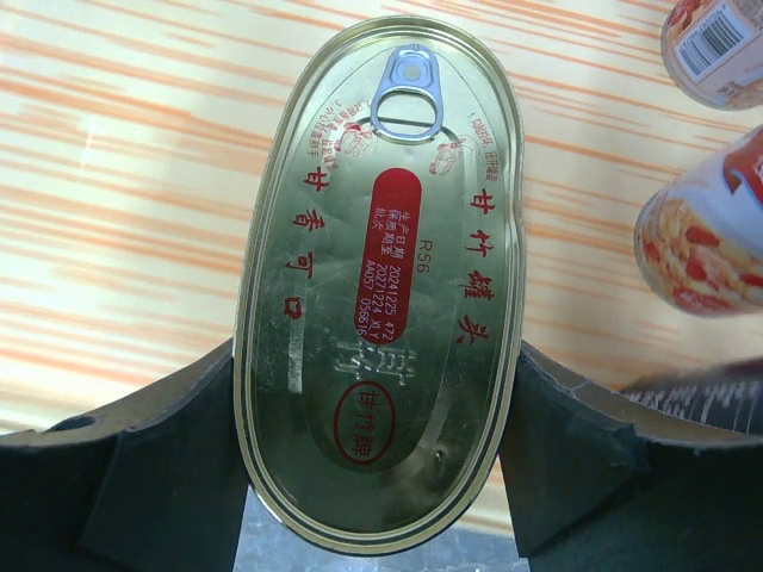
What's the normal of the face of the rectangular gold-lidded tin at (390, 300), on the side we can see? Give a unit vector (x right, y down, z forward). [0.01, -0.22, -0.98]
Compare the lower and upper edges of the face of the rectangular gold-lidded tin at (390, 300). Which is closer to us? Lower.
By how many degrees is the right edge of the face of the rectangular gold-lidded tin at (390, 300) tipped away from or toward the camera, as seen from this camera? 2 degrees away.
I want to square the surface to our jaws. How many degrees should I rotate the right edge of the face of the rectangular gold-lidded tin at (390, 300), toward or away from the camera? 0 degrees.
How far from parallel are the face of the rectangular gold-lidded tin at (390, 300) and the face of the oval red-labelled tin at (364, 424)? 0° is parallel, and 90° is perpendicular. 2 degrees.
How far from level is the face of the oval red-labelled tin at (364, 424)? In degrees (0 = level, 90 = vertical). 4 degrees.
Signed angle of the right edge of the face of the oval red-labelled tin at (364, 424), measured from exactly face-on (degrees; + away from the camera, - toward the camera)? 0
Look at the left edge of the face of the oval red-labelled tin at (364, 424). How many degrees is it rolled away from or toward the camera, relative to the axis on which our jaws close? 2 degrees toward.
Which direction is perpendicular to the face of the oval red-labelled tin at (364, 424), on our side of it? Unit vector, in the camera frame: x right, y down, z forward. [0.04, -0.19, -0.98]
